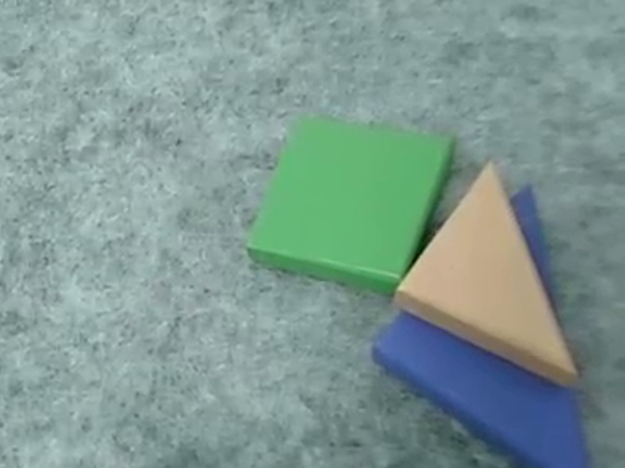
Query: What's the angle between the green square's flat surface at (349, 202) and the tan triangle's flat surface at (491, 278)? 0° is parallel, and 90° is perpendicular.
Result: 2 degrees.
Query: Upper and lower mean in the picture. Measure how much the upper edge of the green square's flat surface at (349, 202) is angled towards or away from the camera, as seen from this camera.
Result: 31 degrees away.
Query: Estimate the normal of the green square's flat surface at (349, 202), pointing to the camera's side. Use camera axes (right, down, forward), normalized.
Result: (-0.04, -0.48, -0.88)
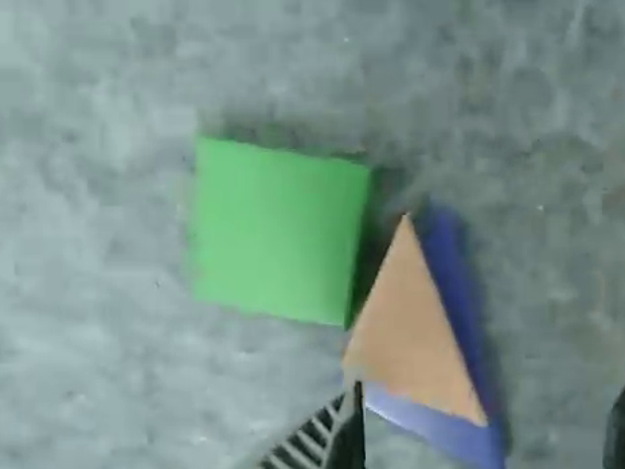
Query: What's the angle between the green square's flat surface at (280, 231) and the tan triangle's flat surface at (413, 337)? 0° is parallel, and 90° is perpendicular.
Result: 2 degrees.
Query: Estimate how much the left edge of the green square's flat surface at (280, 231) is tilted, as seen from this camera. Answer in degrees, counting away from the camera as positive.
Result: 13
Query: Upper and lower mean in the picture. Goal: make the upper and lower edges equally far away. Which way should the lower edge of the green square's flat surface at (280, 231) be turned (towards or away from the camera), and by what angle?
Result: Turn it 6 degrees towards the camera.
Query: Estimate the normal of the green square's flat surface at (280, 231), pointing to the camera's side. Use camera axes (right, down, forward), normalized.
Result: (-0.18, 0.10, -0.98)
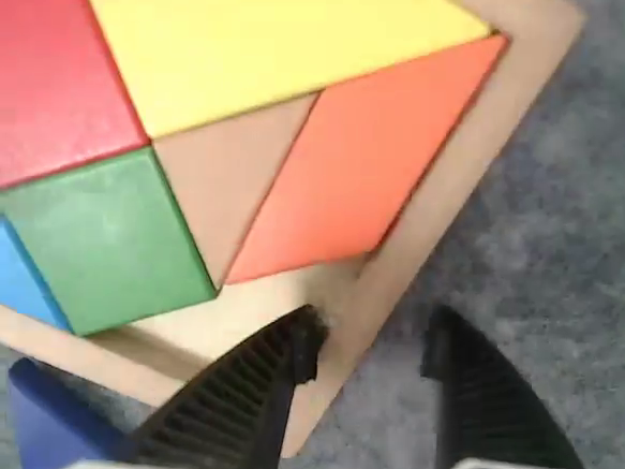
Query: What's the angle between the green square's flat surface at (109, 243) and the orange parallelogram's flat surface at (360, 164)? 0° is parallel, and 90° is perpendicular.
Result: 1 degree.
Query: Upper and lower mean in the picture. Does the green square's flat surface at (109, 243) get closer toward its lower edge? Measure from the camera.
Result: No.
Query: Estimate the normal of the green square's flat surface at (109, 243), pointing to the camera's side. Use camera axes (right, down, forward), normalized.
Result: (-0.06, 0.37, -0.93)
